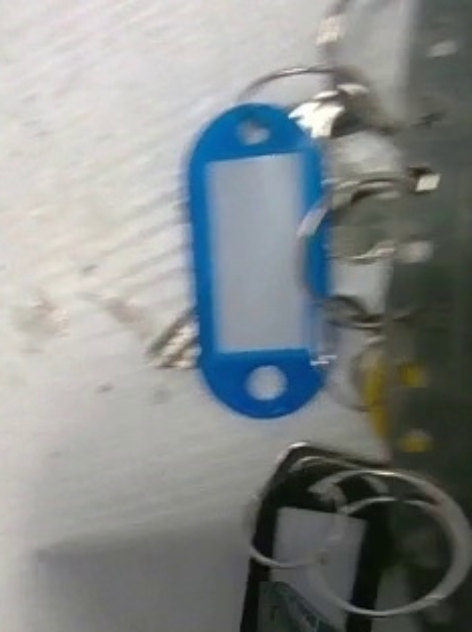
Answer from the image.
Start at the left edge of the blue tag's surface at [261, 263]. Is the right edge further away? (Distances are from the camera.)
No
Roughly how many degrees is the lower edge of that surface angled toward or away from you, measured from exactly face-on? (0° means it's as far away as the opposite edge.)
0 degrees
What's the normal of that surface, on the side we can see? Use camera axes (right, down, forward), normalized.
x=-0.20, y=0.05, z=-0.98
